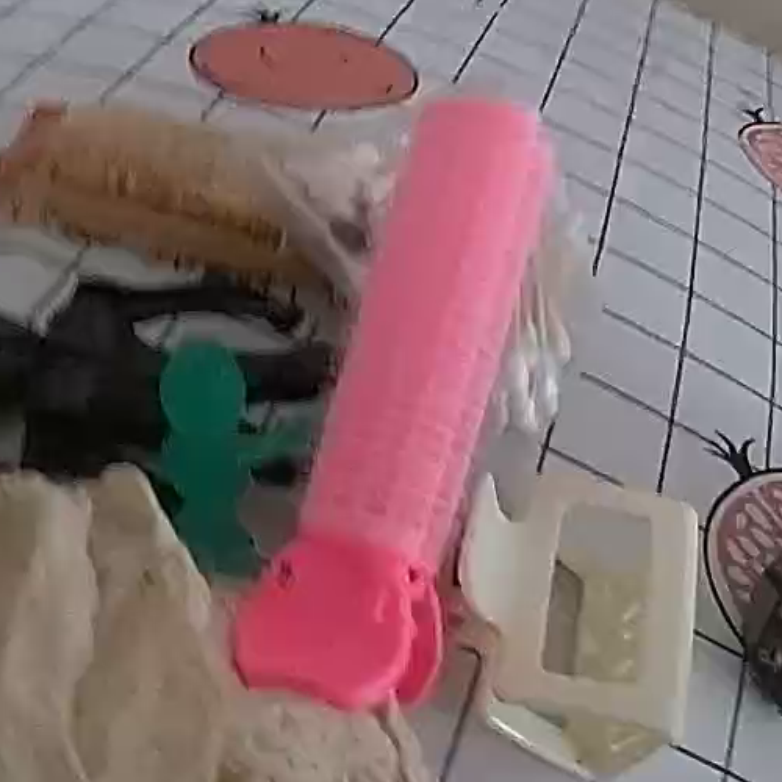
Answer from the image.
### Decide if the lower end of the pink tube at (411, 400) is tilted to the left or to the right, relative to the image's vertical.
left

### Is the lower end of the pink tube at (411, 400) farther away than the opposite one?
no

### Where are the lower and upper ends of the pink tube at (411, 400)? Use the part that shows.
(323, 707) and (499, 99)

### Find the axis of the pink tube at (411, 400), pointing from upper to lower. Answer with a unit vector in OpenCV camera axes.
(-0.27, 0.94, -0.22)

